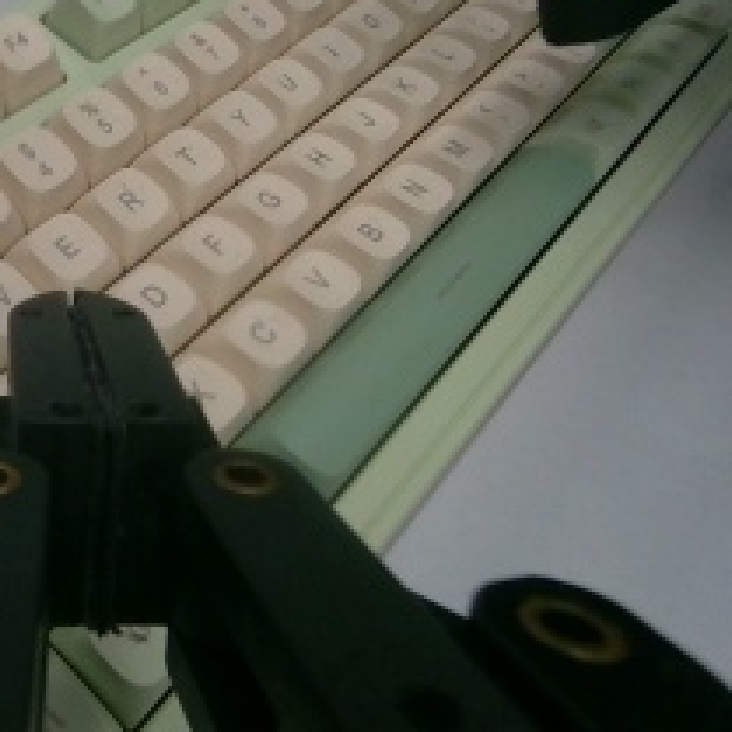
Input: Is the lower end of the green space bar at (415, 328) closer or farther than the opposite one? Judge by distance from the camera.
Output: closer
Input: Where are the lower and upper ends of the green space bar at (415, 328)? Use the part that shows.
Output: (275, 480) and (579, 149)
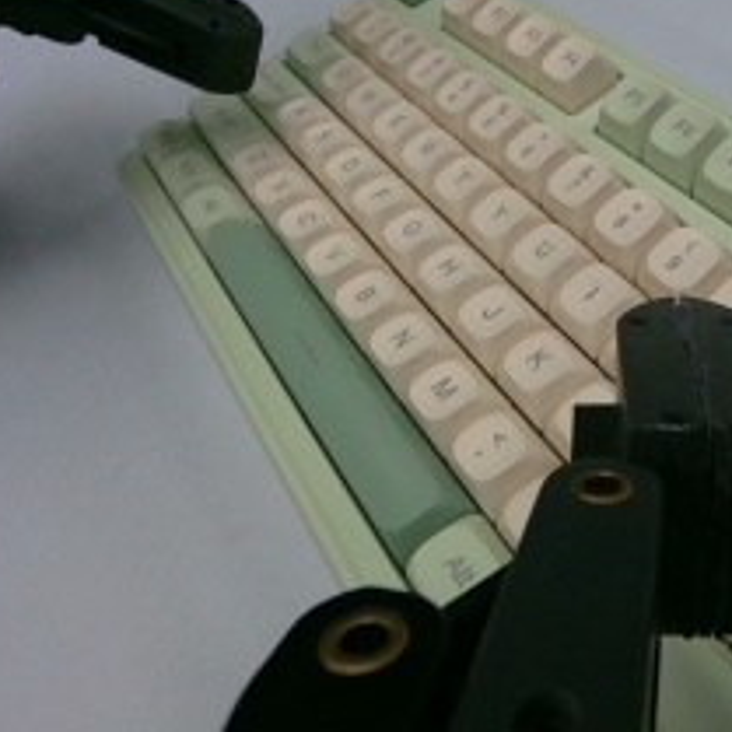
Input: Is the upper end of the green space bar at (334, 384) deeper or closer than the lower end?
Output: deeper
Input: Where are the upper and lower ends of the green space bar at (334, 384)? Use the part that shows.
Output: (224, 220) and (438, 540)
